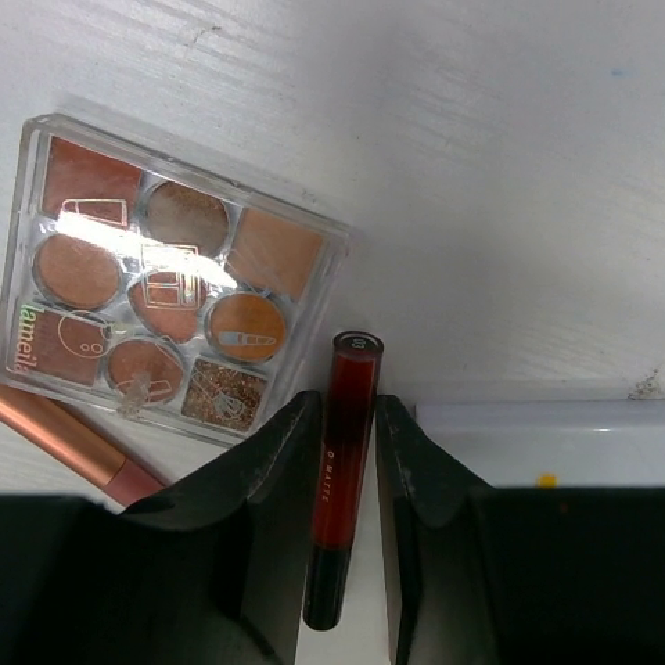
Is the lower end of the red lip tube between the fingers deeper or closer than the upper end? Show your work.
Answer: Ends: lower [322, 630]; upper [359, 331]
Axis, upper to lower (right, down, forward): x=-0.09, y=0.88, z=0.47
Result: Deeper
